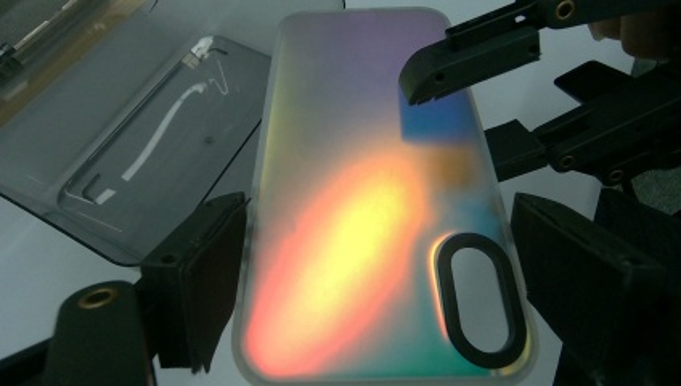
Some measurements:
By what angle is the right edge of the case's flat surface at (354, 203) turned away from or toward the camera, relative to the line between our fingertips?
Toward the camera by 1°.
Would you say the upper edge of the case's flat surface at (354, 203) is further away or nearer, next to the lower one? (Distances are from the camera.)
Further away.
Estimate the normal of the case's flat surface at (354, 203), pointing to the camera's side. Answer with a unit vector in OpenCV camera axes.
(-0.02, -0.50, -0.87)
